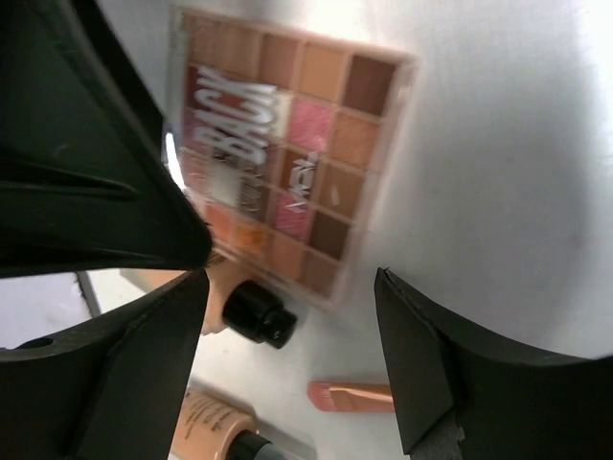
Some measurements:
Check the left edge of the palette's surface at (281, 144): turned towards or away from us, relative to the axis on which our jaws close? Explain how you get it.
Normal (right, down, forward): x=-0.53, y=0.26, z=-0.81
Line between the fingertips: x=1.00, y=0.01, z=0.00
Result: Away
